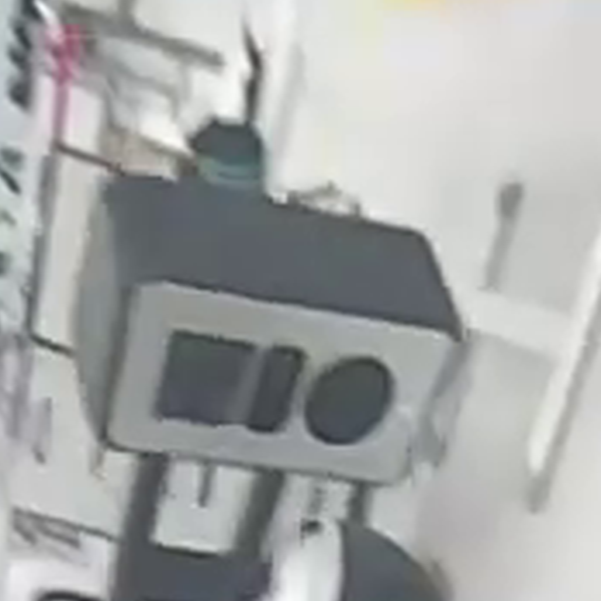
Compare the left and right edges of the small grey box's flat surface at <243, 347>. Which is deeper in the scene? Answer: Right.
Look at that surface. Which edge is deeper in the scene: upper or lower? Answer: Lower.
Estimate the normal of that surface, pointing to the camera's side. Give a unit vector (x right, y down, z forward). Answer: (0.27, 0.49, -0.83)
